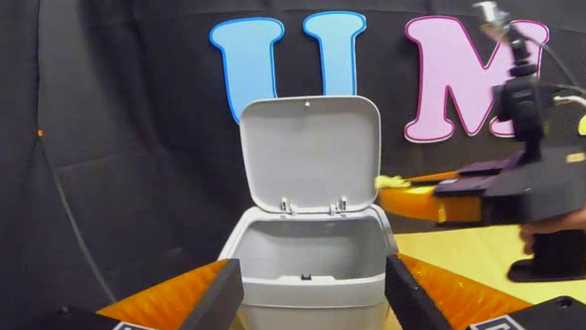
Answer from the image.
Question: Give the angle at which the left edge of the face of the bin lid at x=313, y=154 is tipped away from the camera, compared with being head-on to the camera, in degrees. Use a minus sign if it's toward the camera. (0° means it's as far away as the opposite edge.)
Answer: 6

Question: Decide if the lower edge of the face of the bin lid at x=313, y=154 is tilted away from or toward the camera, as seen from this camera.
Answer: Away.

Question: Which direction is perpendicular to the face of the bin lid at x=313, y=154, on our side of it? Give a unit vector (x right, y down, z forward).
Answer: [-0.15, 0.51, -0.84]

